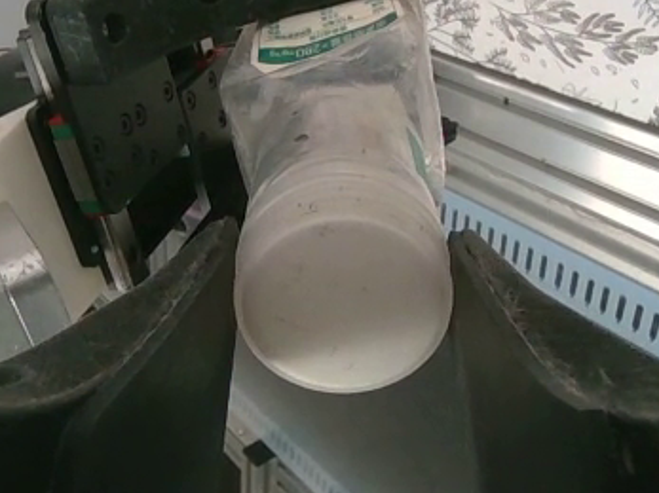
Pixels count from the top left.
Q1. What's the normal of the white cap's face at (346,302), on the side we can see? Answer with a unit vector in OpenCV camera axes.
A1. (-0.04, 0.46, -0.89)

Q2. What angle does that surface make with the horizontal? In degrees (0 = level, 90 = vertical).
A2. 48°

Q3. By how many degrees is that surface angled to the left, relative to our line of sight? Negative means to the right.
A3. 1

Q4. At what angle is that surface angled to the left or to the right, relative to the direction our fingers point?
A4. 0°

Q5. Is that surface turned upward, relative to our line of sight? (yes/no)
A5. no

